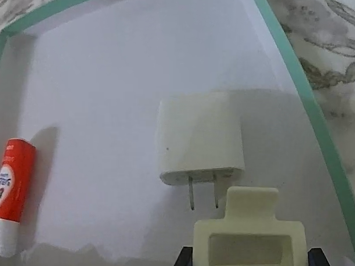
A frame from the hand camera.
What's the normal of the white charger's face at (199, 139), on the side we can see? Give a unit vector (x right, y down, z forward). (-0.15, -0.40, -0.90)
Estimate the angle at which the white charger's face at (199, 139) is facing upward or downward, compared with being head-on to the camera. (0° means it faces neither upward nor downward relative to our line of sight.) upward by 22 degrees
